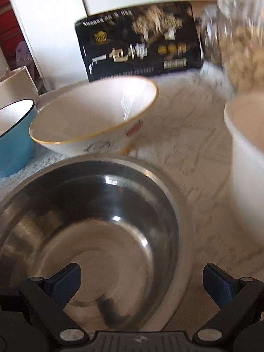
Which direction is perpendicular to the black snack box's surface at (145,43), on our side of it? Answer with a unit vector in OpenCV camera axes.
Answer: (-0.03, 0.45, -0.89)
